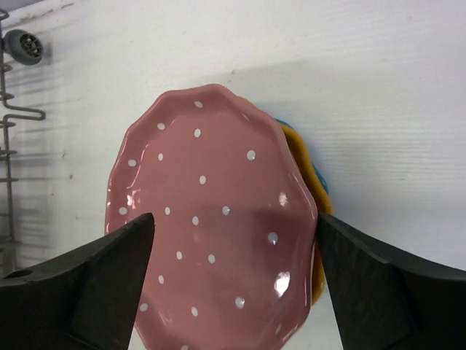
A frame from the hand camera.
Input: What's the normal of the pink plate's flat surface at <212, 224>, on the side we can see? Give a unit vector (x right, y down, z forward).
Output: [-0.53, 0.01, -0.85]
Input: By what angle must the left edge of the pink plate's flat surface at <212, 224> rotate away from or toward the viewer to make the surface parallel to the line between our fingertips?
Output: Turn it toward the viewer by 32 degrees.
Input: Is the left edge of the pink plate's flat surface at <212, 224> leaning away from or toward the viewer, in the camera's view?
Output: Away.
